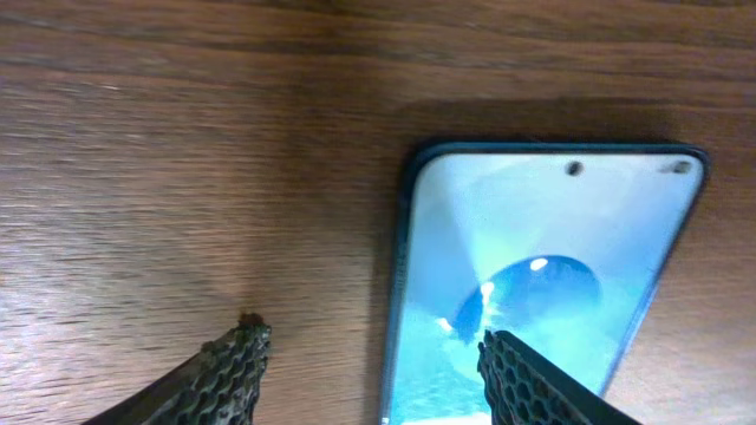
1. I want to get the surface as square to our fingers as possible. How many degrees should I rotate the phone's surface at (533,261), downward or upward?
turn it upward by 2 degrees
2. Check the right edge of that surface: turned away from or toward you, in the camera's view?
away from me
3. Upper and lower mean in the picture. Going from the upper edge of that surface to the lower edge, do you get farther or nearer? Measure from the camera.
farther
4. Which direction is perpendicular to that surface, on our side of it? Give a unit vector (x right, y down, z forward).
x=0.18, y=0.46, z=-0.87
